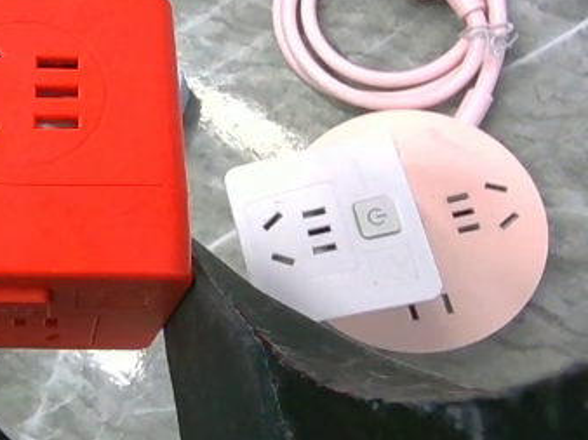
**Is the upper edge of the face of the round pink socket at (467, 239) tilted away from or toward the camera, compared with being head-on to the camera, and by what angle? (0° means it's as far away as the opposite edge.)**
away by 6°

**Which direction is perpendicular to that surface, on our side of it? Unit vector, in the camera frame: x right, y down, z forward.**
(-0.06, -0.12, -0.99)

